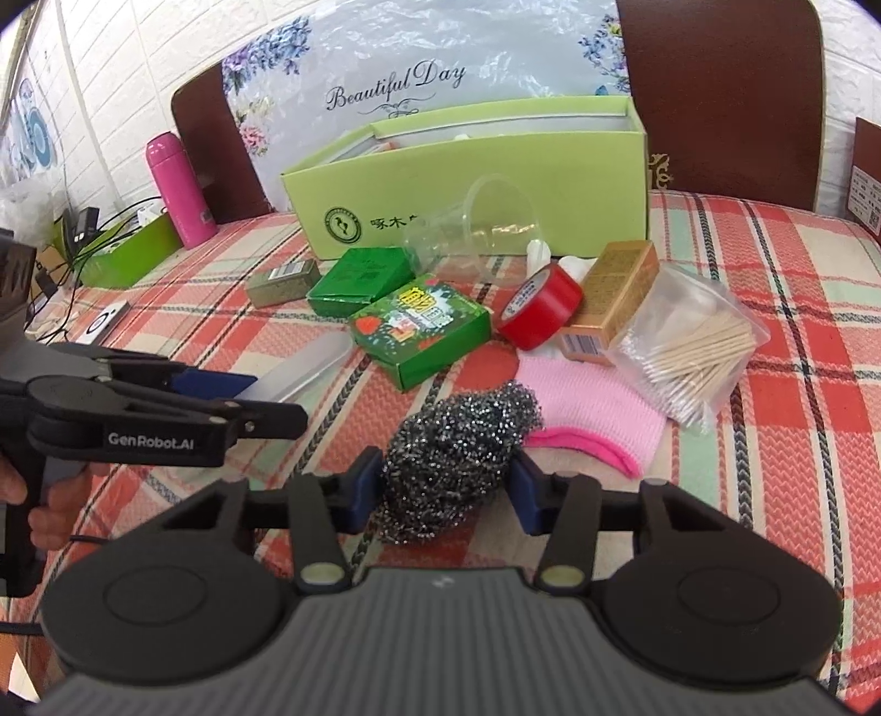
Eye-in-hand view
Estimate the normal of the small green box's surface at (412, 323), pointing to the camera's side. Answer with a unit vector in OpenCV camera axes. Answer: (-0.18, -0.72, -0.67)
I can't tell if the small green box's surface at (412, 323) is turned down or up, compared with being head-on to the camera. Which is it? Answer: Up.
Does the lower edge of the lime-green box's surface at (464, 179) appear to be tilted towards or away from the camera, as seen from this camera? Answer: Away.
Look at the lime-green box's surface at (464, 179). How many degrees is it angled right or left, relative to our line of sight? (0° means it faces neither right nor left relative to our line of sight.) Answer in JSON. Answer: {"direction": "left", "degrees": 19}
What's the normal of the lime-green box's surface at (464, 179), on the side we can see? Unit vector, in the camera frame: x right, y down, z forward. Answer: (-0.35, 0.70, -0.62)
